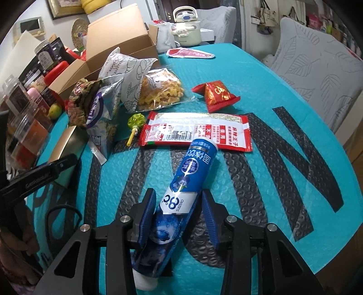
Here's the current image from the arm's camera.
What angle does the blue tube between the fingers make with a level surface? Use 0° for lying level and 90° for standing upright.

3 degrees

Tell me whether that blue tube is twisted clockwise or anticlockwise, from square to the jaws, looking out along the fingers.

Clockwise

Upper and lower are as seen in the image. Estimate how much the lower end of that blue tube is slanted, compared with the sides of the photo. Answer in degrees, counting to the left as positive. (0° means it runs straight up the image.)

25

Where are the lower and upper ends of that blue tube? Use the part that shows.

137,288 and 206,137

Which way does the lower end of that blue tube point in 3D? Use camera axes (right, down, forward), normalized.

x=-0.38, y=0.76, z=-0.52

